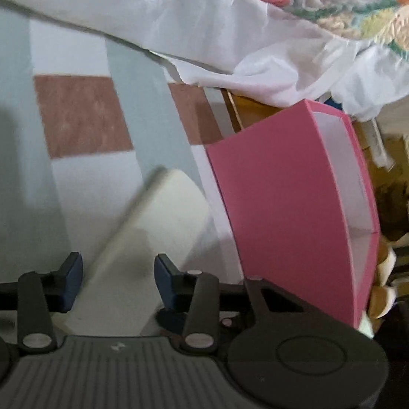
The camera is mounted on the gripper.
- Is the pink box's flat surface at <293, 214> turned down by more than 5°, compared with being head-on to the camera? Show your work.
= Normal (right, down, forward): x=-0.63, y=0.23, z=-0.74
Result: yep
